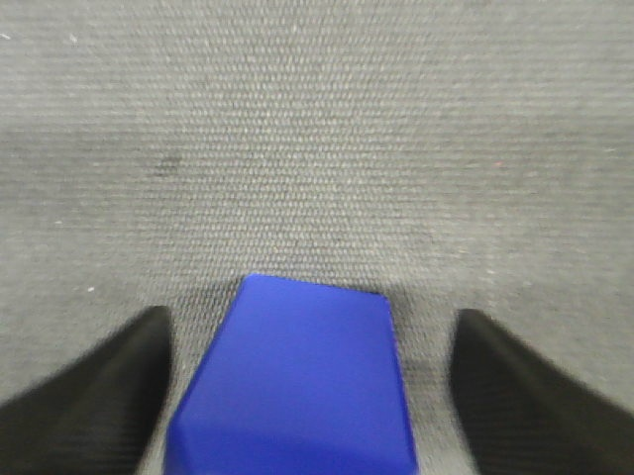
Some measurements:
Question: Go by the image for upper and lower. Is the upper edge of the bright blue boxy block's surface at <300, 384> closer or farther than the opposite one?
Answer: Farther

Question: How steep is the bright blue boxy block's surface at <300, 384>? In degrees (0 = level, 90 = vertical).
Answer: 89 deg

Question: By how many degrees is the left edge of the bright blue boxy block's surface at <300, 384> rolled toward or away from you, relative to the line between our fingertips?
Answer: 6 deg toward me

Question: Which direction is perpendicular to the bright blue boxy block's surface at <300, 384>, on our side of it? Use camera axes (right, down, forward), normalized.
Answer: [0.13, -0.94, -0.32]

